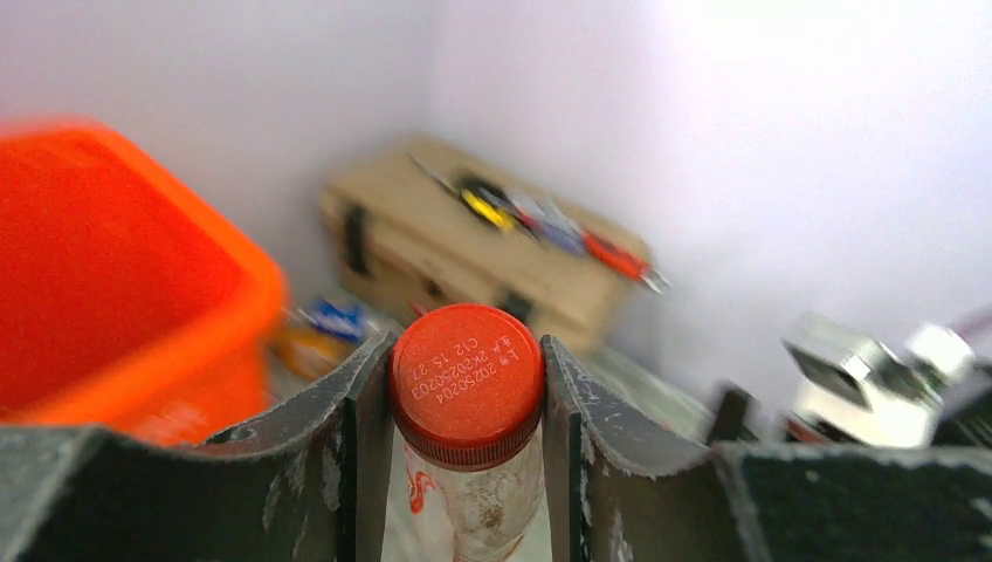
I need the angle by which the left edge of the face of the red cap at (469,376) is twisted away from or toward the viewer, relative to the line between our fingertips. 2° toward.
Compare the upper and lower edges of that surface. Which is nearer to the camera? Lower.
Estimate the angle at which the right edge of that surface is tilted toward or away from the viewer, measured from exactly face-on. 0°.
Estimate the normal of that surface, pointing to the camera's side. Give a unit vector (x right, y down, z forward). [0.04, -0.51, -0.86]
